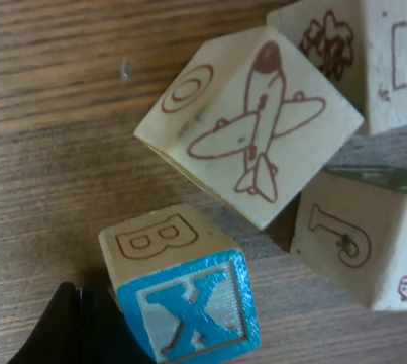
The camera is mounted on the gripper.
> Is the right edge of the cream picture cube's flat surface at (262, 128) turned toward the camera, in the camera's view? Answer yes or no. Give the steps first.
Normal (right, down, forward): x=0.39, y=0.27, z=-0.88
Result: No.
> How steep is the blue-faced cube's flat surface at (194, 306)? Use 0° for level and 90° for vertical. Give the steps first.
Normal (right, down, forward): x=0.39, y=0.21, z=-0.90
Up: x=0.39, y=0.26, z=-0.88
Result: 3 degrees.
